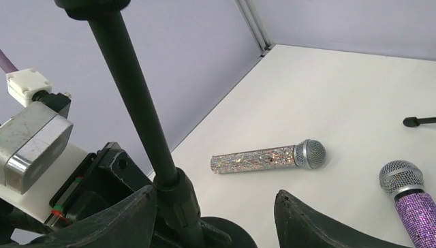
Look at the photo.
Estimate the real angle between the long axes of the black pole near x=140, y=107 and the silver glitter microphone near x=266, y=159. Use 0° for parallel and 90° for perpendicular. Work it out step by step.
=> Ends: upper x=103, y=15; lower x=171, y=185
Axis, lower to upper (right, down, forward): x=-0.14, y=-0.79, z=-0.59
Other ends: right x=325, y=152; left x=210, y=166
Other axis, left to right: x=0.78, y=-0.19, z=-0.60
Result: 66°.
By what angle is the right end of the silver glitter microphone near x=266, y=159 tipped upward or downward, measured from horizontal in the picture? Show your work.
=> Ends: right x=325, y=152; left x=210, y=166
Result: 7° upward.
